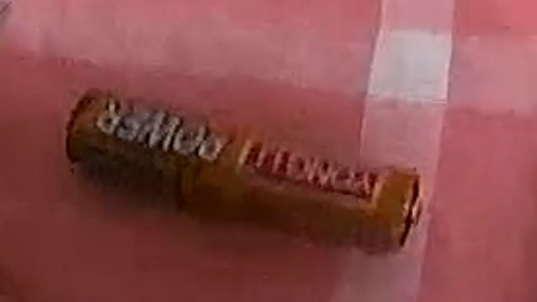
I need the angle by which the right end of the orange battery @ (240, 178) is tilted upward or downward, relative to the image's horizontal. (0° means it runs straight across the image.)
Downward by 15°.
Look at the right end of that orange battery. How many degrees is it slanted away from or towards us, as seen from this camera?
Towards us by 18°.
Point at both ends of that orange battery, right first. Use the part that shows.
(417, 224) and (65, 126)
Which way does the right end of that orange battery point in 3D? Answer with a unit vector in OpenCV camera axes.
(0.92, 0.25, -0.29)
